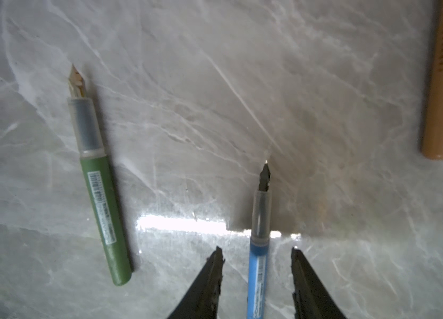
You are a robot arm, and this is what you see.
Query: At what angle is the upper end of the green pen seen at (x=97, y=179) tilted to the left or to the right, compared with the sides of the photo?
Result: 13 degrees left.
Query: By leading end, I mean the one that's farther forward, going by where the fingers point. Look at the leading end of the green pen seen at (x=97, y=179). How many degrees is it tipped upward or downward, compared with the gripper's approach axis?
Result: 75 degrees up.
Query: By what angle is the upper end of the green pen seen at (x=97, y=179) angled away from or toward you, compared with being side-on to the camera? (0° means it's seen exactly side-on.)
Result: 13 degrees toward.
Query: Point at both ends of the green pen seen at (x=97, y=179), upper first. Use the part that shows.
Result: (x=71, y=65) and (x=122, y=284)
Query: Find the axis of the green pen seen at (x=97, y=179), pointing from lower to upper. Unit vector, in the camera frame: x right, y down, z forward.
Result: (-0.10, -0.98, -0.18)
